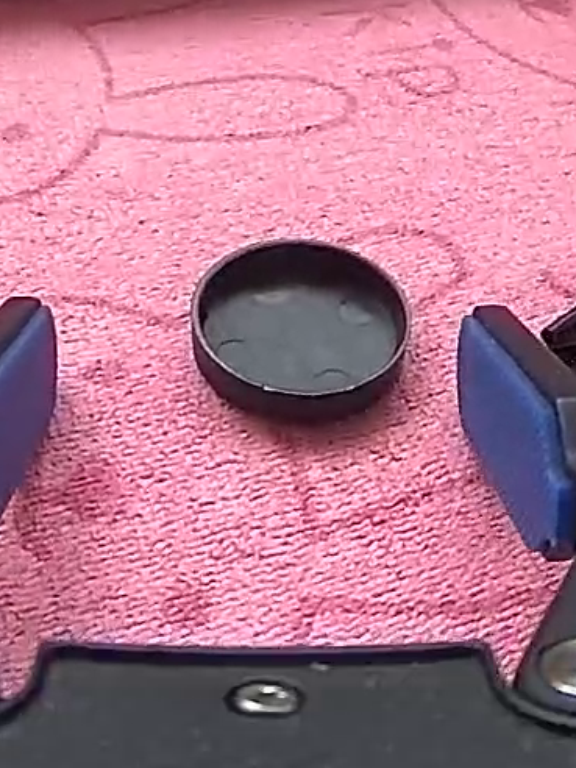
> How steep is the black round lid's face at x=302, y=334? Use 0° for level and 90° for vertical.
3°
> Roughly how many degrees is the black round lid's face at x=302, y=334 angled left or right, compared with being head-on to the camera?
right by 3°
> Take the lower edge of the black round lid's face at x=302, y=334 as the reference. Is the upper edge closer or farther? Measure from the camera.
farther
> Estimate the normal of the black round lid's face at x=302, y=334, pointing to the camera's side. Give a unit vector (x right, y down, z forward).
(0.03, -0.65, -0.76)
